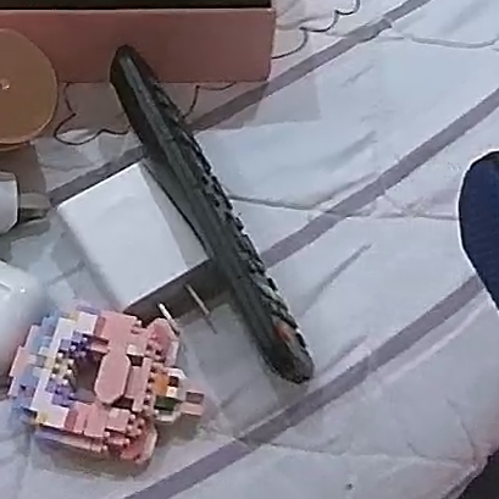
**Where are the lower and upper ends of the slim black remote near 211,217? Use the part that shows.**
306,382 and 117,49

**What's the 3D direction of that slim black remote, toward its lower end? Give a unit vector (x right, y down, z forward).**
(0.48, 0.83, -0.29)

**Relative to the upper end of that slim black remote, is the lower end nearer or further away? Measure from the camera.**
nearer

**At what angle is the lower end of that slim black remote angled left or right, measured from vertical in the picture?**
30 deg right

